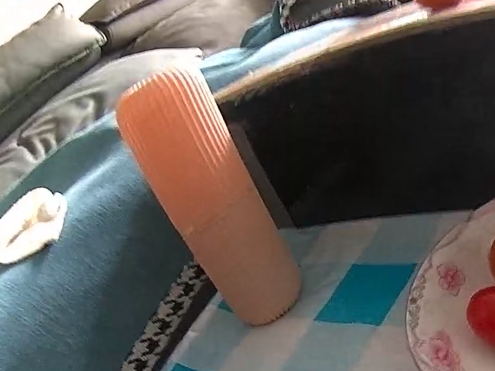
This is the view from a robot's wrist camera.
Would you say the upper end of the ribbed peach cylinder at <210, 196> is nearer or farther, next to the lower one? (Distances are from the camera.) nearer
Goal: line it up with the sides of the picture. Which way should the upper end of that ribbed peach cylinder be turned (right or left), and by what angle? turn it right by 29 degrees
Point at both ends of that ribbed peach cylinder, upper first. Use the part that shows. <148, 76> and <282, 314>
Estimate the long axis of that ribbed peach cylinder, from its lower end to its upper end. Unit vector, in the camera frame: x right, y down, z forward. x=-0.47, y=-0.83, z=-0.31
